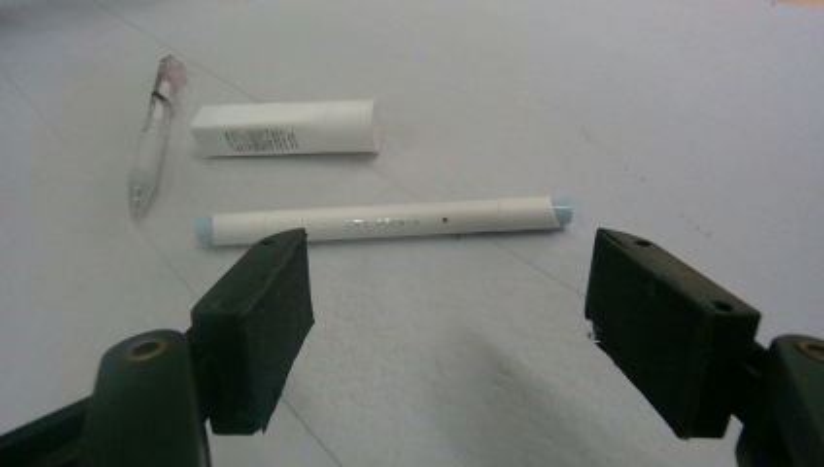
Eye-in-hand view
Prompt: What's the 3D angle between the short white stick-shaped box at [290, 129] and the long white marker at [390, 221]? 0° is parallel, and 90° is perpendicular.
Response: 5 degrees

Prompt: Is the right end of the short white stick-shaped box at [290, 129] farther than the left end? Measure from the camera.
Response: No

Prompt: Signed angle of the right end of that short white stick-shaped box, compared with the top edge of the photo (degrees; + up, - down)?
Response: 2

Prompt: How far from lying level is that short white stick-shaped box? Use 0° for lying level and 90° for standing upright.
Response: 2 degrees

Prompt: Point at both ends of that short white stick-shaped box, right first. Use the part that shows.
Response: [378, 125] and [191, 133]

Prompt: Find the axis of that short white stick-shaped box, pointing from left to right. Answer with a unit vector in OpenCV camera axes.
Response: [0.99, -0.01, -0.11]

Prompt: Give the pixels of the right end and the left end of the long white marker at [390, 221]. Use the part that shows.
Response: [572, 214] and [200, 227]

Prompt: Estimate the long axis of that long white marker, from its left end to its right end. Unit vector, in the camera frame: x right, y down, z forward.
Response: [1.00, -0.04, -0.02]

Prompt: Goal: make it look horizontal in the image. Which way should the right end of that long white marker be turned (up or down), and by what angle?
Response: Turn it 2 degrees down

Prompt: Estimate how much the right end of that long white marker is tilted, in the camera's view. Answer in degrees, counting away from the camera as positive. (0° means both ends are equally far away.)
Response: -5

